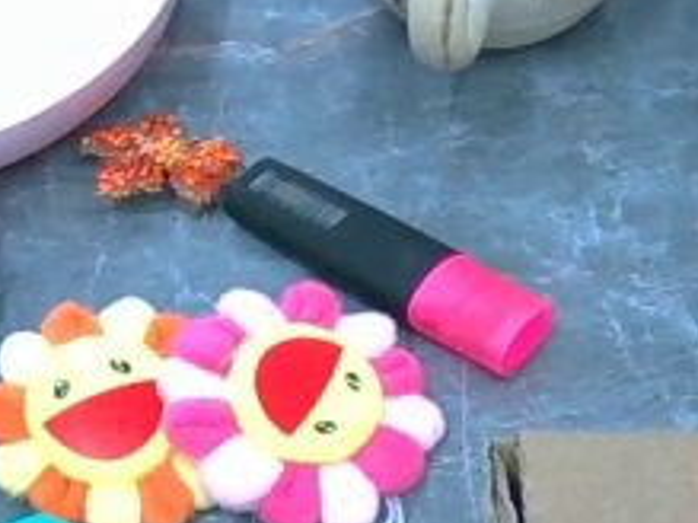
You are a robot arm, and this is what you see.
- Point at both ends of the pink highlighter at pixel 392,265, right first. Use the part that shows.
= 541,350 and 231,174
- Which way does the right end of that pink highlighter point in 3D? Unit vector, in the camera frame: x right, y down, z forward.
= (0.72, 0.38, -0.57)
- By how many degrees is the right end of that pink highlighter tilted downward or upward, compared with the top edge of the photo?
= Downward by 30°.
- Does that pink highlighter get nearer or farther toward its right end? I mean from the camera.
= Nearer.
